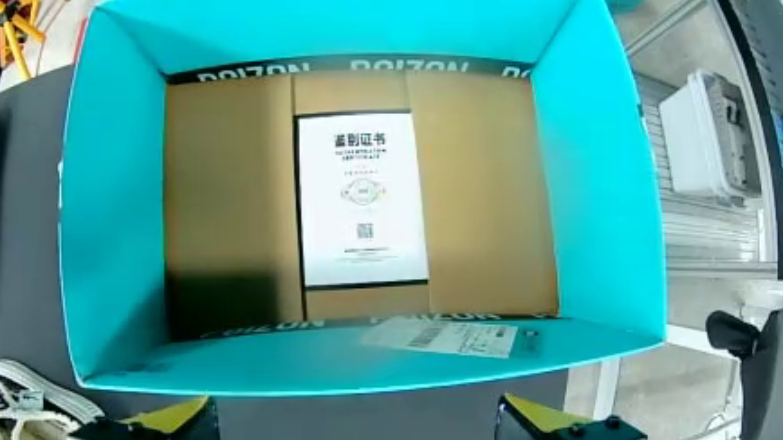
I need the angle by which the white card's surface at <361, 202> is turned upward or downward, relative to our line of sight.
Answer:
9° upward
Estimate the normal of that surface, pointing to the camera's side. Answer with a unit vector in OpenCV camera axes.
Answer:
[0.09, -0.11, -0.99]
